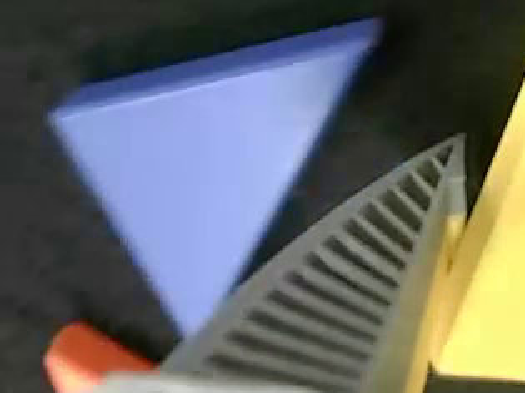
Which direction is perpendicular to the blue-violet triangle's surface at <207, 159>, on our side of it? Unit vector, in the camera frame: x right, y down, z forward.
[-0.30, 0.56, -0.77]
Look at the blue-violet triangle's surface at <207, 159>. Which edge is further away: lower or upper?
Lower.
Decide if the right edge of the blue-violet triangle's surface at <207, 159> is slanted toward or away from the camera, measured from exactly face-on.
Toward.
